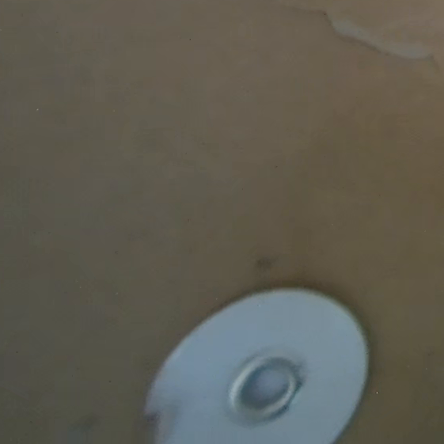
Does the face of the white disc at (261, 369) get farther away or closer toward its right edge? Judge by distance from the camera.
closer
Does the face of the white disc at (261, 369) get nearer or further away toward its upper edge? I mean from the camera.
nearer
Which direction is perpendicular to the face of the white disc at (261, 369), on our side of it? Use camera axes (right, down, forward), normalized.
x=-0.32, y=0.30, z=-0.90
